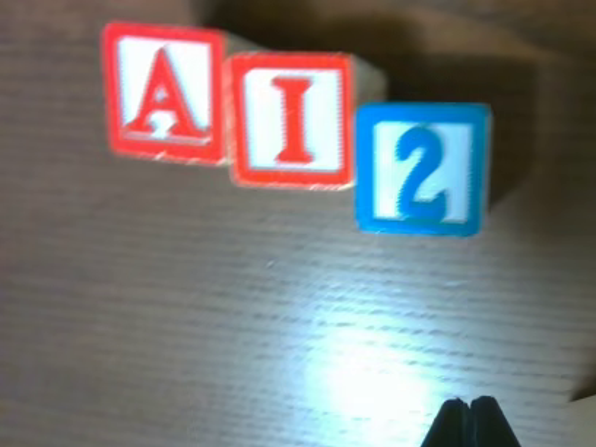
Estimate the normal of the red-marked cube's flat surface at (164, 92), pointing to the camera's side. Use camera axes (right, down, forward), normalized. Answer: (-0.42, 0.13, -0.90)
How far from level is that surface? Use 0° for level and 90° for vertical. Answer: 1 degree
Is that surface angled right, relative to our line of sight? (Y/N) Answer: N
